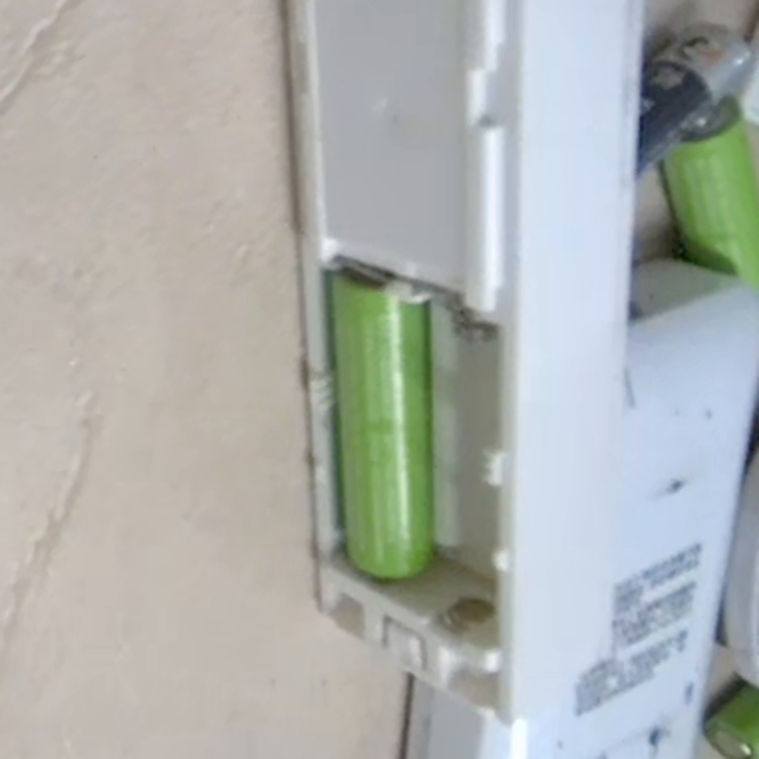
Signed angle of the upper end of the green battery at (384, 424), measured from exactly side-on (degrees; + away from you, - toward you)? -32
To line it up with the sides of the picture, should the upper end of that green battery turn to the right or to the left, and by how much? turn it right by 2 degrees
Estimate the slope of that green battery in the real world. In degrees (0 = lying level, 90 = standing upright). 2 degrees
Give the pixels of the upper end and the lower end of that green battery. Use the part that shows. (378, 270) and (390, 581)
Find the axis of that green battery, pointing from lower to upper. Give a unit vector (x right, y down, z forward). (-0.02, -0.86, -0.50)
